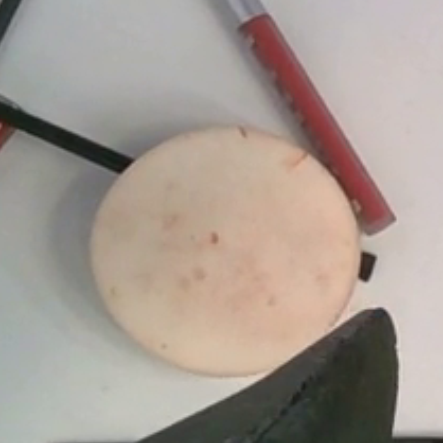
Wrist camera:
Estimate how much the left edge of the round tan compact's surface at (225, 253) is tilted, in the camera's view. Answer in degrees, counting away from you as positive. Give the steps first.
Normal (right, down, forward): (-0.04, -0.01, -1.00)
Result: 2

